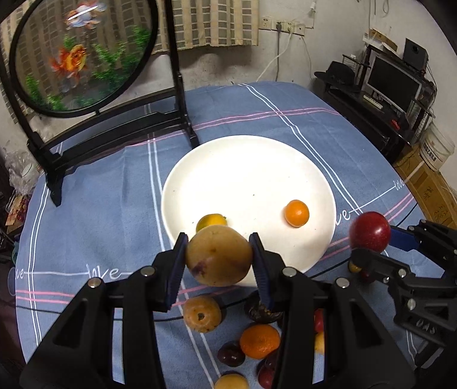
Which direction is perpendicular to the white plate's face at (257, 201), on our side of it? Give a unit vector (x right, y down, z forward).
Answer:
[0.00, -0.55, -0.84]
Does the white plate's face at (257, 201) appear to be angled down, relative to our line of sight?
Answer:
no
